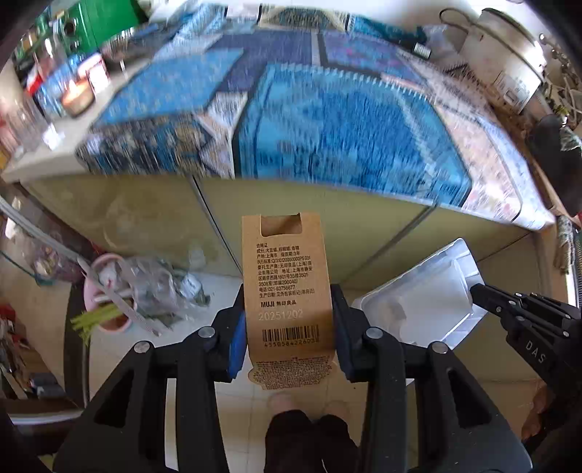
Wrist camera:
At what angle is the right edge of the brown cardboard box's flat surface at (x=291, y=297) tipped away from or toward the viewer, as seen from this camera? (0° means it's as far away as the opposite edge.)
away from the viewer by 2 degrees
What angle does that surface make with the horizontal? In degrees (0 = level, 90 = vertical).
11 degrees
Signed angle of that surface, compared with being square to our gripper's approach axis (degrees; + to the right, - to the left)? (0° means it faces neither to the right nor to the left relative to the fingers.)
2
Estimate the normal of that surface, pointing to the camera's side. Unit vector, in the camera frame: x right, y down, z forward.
x=0.04, y=-0.22, z=-0.97
